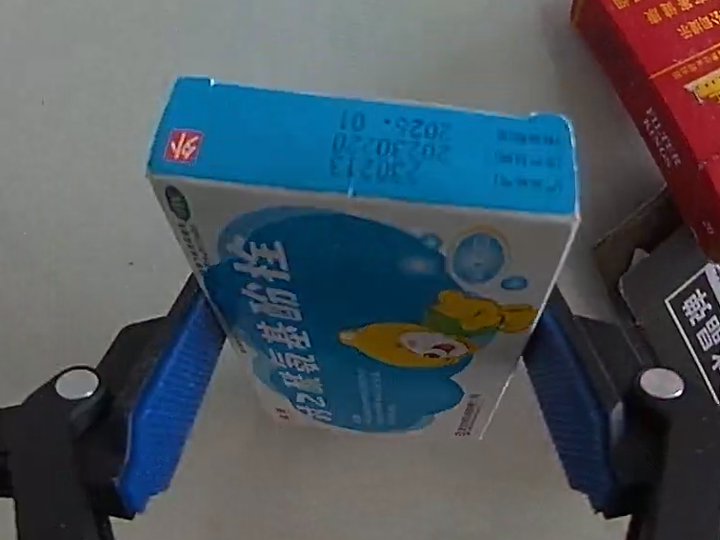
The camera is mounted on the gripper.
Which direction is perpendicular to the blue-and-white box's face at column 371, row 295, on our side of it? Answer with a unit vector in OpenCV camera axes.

(-0.15, 0.83, -0.54)

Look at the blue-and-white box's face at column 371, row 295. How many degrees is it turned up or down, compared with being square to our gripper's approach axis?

down by 27 deg

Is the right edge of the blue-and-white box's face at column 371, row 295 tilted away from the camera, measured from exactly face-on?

no

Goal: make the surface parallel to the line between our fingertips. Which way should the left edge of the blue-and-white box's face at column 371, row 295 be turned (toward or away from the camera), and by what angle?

turn it toward the camera by 8 deg

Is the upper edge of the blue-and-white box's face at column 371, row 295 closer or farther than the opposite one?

closer

